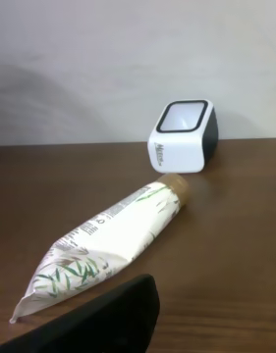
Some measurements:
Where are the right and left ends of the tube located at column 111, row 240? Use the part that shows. column 185, row 181 and column 8, row 320
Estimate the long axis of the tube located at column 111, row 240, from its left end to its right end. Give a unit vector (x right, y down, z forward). x=0.68, y=-0.50, z=0.54
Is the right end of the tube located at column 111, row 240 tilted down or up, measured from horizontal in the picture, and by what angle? up by 38 degrees
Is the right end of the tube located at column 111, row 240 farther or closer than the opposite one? farther
